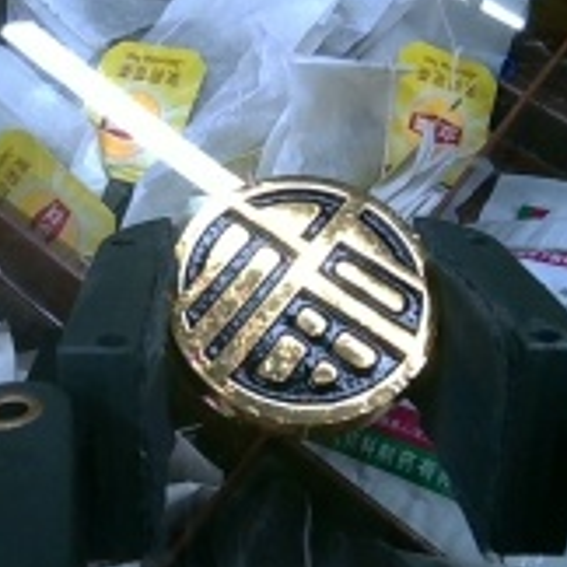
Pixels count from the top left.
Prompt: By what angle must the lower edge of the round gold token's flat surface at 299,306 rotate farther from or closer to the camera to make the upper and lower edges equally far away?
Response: Turn it farther from the camera by 26 degrees

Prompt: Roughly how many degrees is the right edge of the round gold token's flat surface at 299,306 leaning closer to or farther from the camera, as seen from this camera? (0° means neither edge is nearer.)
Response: Farther from the camera by 1 degree

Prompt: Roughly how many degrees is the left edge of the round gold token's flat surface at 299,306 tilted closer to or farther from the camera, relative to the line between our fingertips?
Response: Farther from the camera by 4 degrees

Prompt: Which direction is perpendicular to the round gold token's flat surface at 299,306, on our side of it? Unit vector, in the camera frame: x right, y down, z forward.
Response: [0.00, -0.46, -0.89]

